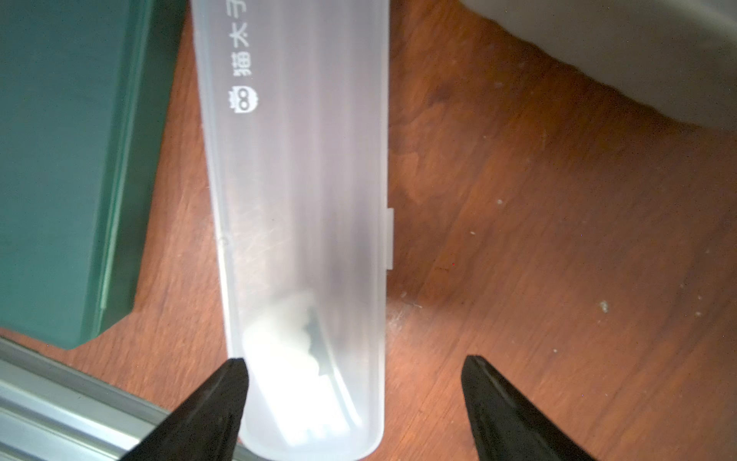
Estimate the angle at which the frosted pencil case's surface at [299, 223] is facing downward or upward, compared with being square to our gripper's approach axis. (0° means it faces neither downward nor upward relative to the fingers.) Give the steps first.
Normal (right, down, forward): [0.04, 0.20, -0.98]
Fingers: [-0.02, -0.45, 0.89]
Result: up by 15 degrees
